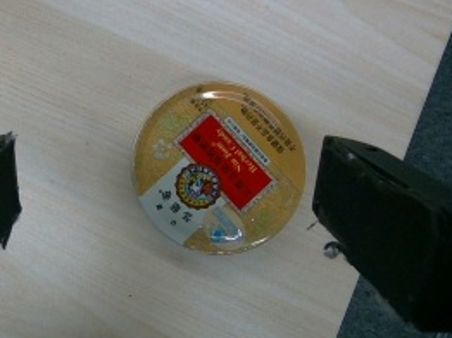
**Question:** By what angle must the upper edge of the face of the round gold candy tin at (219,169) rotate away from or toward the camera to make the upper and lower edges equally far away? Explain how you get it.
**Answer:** Normal (right, down, forward): [0.25, 0.01, -0.97]
Result: turn it away from the camera by 1 degree

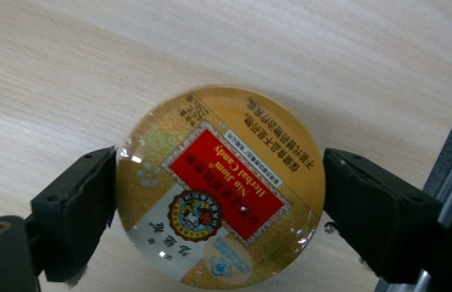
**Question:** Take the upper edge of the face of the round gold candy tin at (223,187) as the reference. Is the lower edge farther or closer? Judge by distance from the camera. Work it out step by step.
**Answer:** Normal (right, down, forward): [0.10, 0.11, -0.99]
Result: farther

